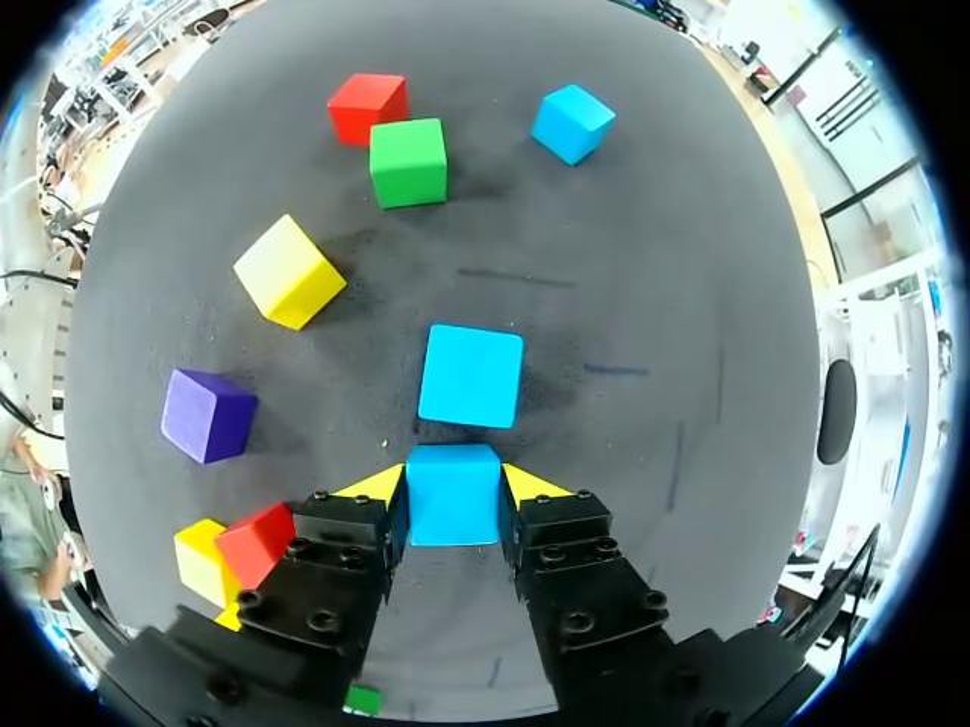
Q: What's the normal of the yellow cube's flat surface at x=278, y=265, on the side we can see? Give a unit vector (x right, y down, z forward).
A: (0.13, -0.06, -0.99)
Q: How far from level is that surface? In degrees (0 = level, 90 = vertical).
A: 1°.
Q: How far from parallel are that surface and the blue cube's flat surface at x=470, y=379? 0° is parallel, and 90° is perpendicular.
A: 2°.
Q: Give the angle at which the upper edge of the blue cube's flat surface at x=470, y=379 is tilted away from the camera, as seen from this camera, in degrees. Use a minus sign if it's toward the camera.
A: 2
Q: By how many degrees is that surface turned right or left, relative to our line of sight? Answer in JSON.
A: {"direction": "right", "degrees": 4}
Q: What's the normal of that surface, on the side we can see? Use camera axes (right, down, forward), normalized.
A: (0.11, -0.08, -0.99)
